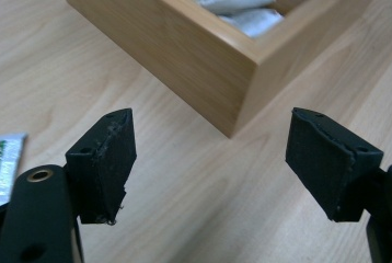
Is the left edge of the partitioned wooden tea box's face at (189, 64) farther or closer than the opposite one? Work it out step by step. Normal (right, down, forward): x=-0.70, y=0.59, z=-0.40
Result: farther
